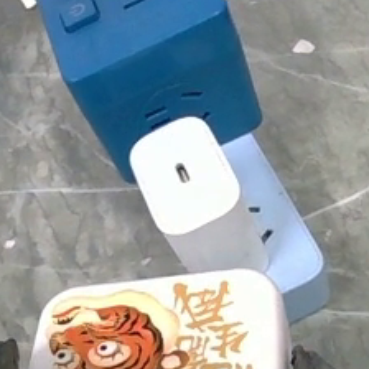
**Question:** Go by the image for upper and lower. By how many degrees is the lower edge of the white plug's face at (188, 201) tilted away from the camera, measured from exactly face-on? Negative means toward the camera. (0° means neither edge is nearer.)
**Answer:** -32

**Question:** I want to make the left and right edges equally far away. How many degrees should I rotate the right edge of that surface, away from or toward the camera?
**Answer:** Turn it 20 degrees away from the camera

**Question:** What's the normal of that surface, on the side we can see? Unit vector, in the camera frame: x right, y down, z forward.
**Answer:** (-0.30, -0.53, -0.79)

